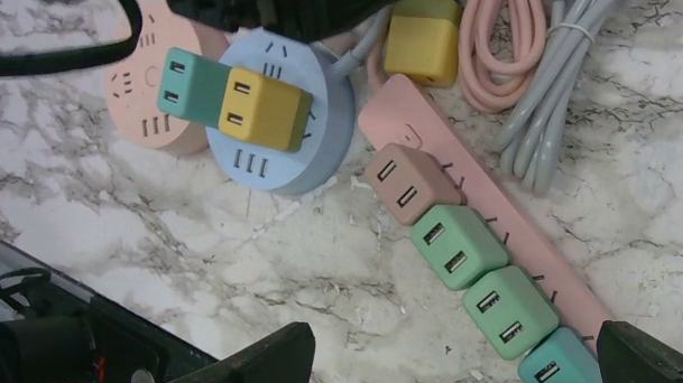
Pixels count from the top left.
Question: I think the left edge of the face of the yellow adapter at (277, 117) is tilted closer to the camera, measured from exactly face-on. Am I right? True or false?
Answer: True.

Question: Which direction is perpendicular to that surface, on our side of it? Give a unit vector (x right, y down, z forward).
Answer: x=0.75, y=0.30, z=-0.59

